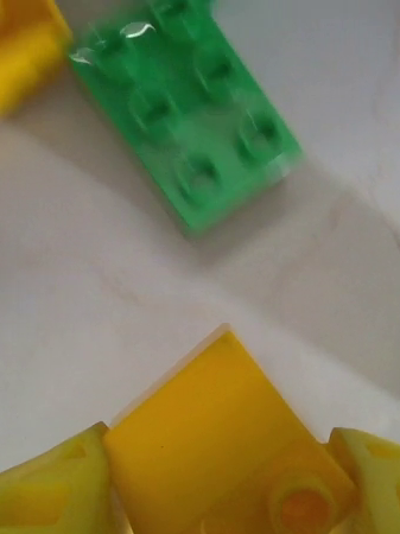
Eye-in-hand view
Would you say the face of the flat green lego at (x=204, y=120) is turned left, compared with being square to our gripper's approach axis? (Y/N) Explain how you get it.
Normal (right, down, forward): [0.09, -0.04, -1.00]
Fingers: [0.06, -0.40, 0.91]
Result: N
